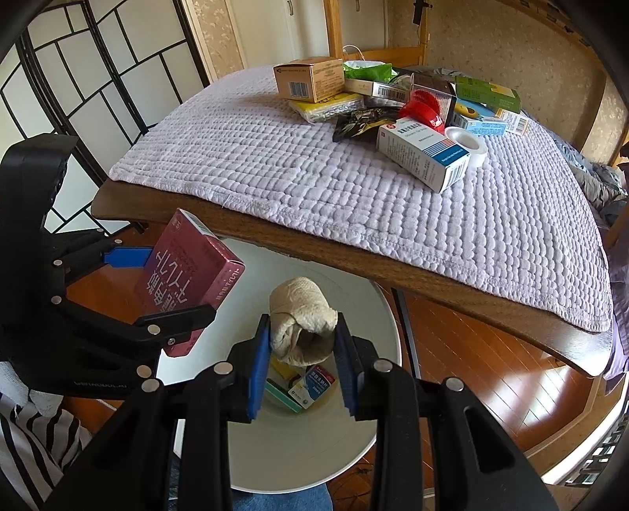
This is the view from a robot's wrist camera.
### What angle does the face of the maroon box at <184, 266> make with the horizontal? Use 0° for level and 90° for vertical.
17 degrees

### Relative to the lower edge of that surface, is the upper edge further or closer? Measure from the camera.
further

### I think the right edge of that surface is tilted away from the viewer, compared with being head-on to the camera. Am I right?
no

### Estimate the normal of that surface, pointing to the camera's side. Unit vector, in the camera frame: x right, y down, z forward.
(-0.26, -0.28, -0.92)

